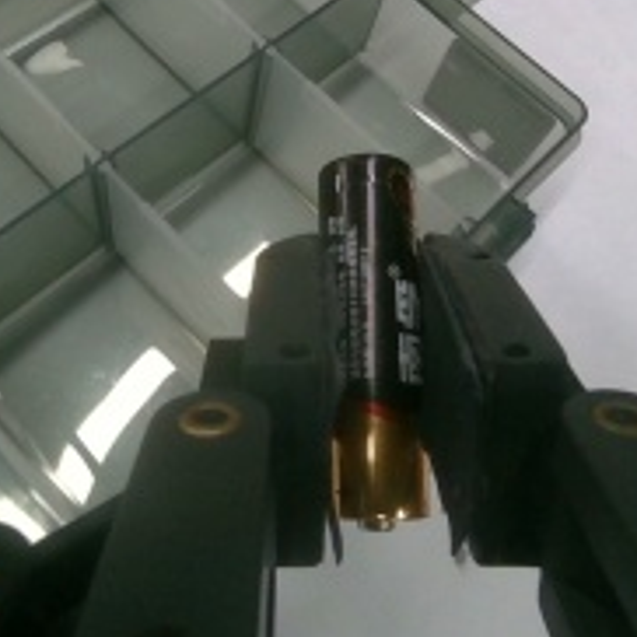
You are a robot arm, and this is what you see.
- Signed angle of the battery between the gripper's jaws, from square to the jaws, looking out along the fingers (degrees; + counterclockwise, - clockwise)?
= 1
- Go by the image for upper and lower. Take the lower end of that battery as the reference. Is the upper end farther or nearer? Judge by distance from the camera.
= farther
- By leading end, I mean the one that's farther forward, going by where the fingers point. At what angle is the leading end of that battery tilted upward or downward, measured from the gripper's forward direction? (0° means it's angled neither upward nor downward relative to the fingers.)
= up by 53°
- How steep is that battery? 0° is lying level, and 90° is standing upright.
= 4°
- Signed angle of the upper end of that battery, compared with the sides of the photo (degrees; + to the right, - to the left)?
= -3
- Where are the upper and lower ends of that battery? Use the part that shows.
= [364, 155] and [384, 530]
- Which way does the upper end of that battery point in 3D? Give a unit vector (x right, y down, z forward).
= x=-0.03, y=-0.97, z=0.25
